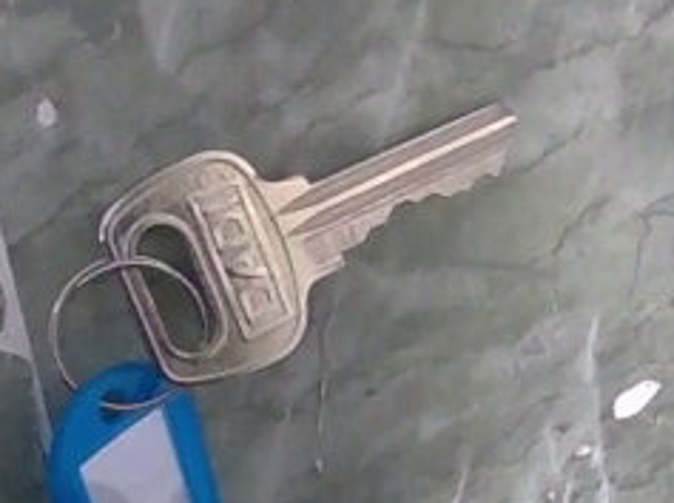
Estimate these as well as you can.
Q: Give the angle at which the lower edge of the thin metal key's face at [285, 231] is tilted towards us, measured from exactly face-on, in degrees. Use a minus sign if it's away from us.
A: -16
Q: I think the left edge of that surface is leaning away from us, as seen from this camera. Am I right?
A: no
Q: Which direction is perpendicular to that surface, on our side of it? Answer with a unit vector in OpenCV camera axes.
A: x=0.44, y=0.27, z=-0.86
